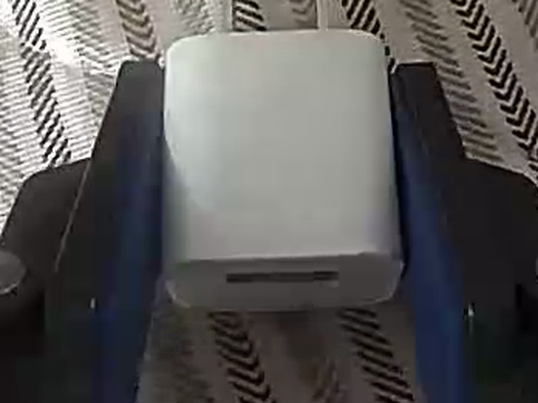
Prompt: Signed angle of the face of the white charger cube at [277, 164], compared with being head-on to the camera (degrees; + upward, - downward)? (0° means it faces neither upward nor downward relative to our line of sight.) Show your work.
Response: Normal (right, down, forward): (-0.04, -0.21, -0.98)
Result: 15

